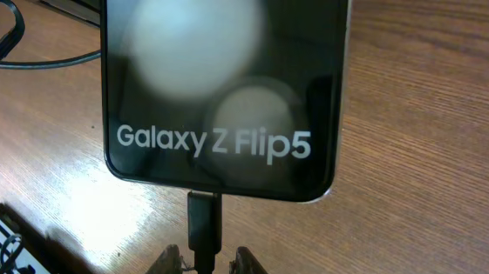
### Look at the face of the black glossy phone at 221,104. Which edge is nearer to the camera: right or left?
right

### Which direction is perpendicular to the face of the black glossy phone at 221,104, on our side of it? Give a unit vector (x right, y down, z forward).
x=-0.21, y=0.06, z=-0.98

